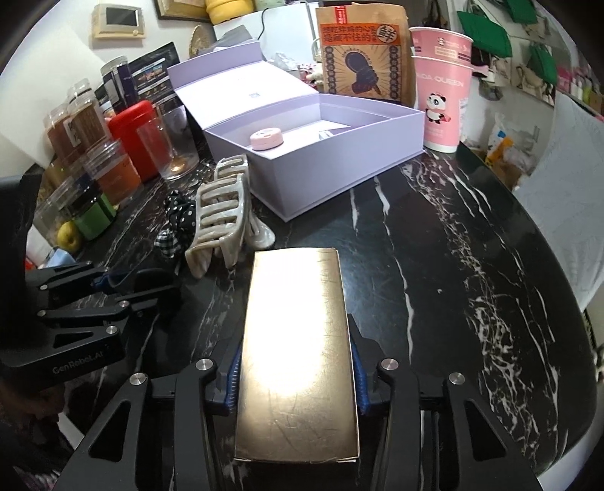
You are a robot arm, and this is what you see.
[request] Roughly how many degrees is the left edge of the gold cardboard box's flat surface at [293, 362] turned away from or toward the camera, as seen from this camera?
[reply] 5 degrees away from the camera
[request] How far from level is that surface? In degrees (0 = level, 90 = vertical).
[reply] 6 degrees
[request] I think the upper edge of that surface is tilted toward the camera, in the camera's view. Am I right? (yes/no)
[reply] no
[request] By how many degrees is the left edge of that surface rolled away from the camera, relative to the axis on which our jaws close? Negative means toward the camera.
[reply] 4
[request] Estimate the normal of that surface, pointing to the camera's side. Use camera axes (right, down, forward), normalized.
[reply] [-0.05, -0.69, -0.72]
